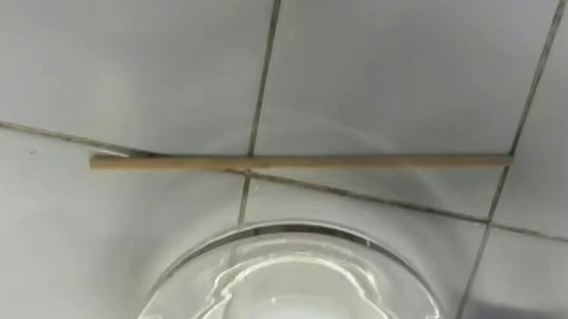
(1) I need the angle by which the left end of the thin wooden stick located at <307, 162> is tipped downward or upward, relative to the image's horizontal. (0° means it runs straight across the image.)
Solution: 0 degrees
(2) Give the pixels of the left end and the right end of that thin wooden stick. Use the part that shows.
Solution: <90, 164> and <511, 161>
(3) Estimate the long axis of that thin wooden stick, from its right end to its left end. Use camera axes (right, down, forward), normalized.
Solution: [-1.00, 0.02, 0.01]
